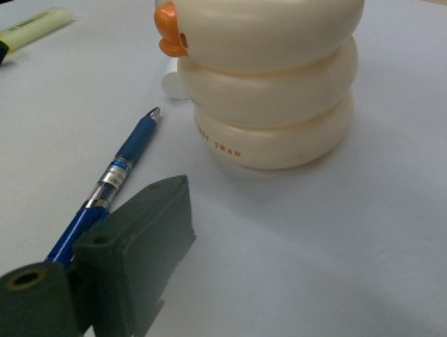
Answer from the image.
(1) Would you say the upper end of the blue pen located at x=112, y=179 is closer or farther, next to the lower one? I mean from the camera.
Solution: Farther.
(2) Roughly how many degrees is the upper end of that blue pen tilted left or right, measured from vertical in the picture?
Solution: 33 degrees right.
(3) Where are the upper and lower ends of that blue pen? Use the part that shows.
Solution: x=159, y=108 and x=56, y=263
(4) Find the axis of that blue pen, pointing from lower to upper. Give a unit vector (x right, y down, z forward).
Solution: (0.25, -0.73, 0.64)
